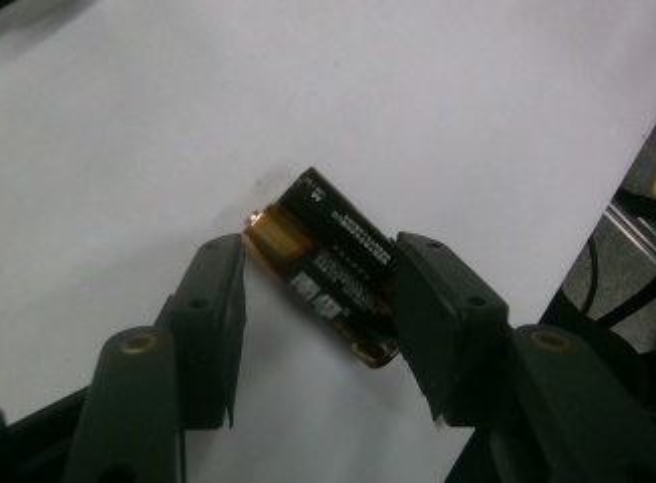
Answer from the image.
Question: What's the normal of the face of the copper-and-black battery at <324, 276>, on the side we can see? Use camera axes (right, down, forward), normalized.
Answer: (0.33, -0.15, -0.93)

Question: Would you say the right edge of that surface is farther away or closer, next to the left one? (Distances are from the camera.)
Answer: Farther away

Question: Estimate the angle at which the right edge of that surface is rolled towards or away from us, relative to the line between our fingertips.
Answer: 13° away from us

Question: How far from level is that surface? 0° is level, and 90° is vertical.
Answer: 6°

